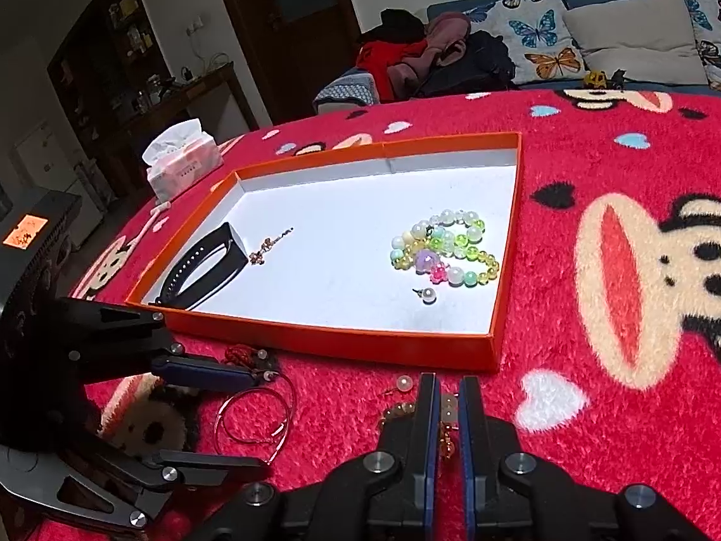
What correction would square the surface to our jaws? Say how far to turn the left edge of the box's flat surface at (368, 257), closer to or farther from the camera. Turn it closer to the camera by 12 degrees.
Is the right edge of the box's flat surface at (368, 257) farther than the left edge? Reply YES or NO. NO
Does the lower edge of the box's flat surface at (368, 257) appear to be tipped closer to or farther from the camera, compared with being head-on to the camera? Closer to the camera.
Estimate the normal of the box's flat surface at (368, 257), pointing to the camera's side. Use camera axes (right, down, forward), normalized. x=-0.35, y=-0.70, z=-0.63
